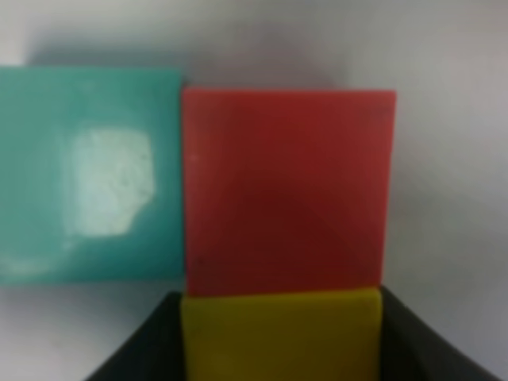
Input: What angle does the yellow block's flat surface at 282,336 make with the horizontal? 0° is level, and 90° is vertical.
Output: 4°
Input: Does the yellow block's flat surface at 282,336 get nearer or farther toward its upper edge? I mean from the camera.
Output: nearer
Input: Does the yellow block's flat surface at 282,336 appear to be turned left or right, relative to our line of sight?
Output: right
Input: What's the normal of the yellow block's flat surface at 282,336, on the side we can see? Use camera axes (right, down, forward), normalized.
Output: (0.07, 0.17, -0.98)
